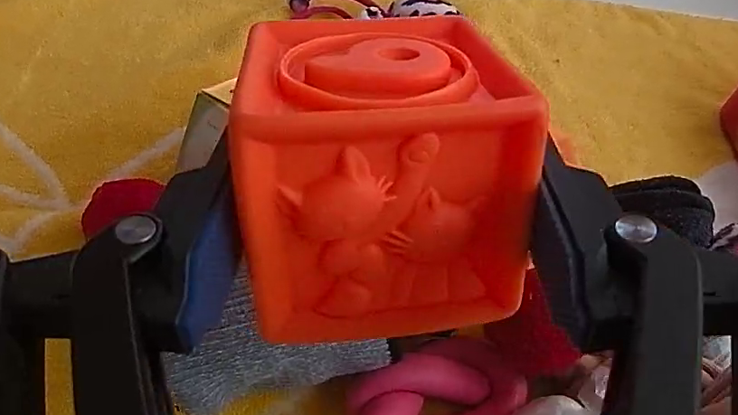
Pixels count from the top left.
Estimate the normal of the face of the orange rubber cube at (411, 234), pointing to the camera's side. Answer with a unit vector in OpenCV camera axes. (0.13, 0.56, -0.82)
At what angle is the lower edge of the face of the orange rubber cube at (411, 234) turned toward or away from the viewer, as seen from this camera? 38 degrees away
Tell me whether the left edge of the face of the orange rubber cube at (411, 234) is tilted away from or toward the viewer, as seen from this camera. toward
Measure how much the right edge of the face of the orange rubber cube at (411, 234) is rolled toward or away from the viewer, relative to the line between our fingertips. 8 degrees away
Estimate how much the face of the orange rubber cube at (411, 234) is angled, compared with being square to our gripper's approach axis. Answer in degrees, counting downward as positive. -4
